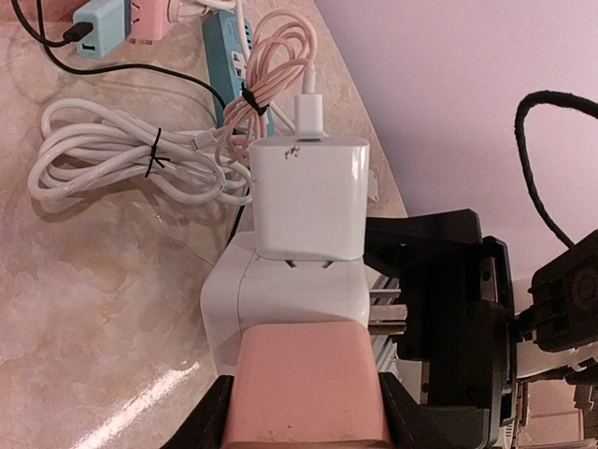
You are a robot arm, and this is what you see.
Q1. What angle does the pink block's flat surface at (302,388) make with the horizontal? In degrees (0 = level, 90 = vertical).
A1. 66 degrees.

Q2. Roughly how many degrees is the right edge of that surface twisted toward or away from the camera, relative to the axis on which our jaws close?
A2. Toward by 4 degrees.

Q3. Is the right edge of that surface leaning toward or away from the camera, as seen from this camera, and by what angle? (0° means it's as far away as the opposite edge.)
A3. Toward by 6 degrees.

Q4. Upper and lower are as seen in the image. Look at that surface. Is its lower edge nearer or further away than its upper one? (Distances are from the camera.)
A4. Nearer.

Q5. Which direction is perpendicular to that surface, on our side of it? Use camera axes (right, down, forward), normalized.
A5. (-0.09, -0.89, -0.45)

